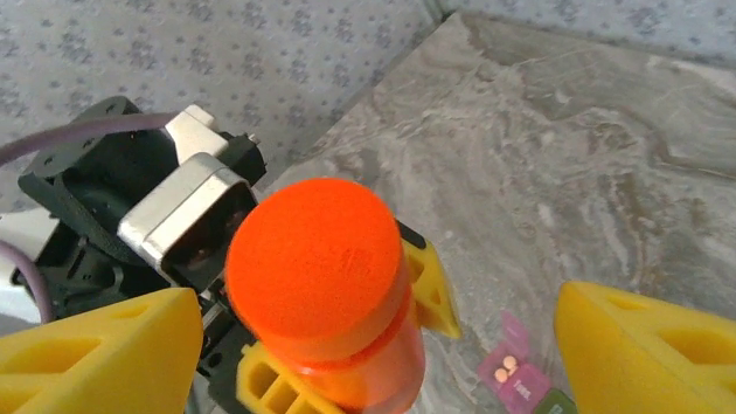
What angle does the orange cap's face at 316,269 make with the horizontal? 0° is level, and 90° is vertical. 25°.
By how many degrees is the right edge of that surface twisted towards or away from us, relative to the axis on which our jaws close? 5° towards us.
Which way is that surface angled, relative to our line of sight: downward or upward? Upward.
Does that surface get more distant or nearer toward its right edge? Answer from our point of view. Nearer.
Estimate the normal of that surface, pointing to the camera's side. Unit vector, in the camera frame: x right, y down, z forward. [-0.11, -0.53, -0.84]
